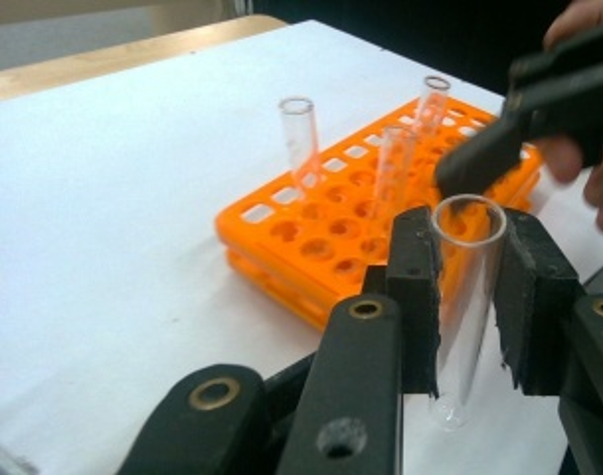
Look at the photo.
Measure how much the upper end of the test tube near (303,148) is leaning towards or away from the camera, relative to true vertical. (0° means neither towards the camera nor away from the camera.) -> towards the camera by 10°
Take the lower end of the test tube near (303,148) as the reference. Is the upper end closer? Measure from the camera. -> yes
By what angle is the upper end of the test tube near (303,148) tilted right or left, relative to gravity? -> left by 4°
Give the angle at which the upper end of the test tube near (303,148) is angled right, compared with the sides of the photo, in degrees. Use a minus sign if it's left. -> -7
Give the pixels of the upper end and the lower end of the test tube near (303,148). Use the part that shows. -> (296,97) and (309,196)
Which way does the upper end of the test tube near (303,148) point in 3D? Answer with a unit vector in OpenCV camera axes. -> (-0.10, -0.58, -0.81)
